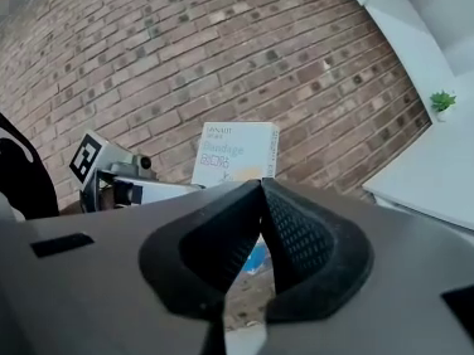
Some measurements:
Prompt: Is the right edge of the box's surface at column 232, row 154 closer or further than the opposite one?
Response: closer

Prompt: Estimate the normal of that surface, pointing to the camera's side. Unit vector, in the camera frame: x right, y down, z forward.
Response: x=-0.48, y=-0.01, z=-0.88

